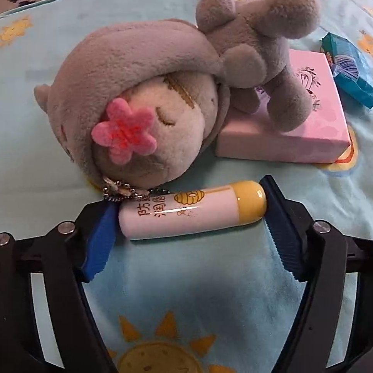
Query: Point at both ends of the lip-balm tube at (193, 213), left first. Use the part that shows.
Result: (119, 224) and (266, 197)
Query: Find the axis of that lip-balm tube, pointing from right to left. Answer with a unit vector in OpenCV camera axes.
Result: (-0.98, 0.18, -0.04)
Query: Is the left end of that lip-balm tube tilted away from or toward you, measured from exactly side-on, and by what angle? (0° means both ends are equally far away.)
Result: 3 degrees toward
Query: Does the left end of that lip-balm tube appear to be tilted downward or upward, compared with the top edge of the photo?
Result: down
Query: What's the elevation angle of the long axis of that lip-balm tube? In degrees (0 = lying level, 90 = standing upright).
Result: 2 degrees
